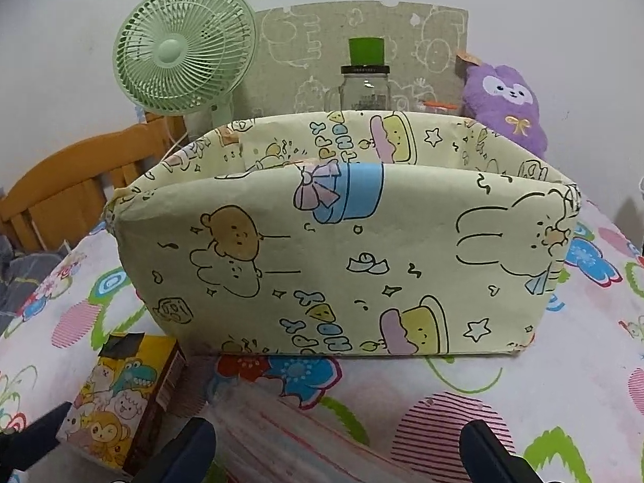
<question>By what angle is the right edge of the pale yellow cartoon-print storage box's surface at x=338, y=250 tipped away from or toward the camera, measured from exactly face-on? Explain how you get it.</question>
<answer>Normal (right, down, forward): [-0.07, 0.54, -0.84]
Result: Toward by 2 degrees.</answer>
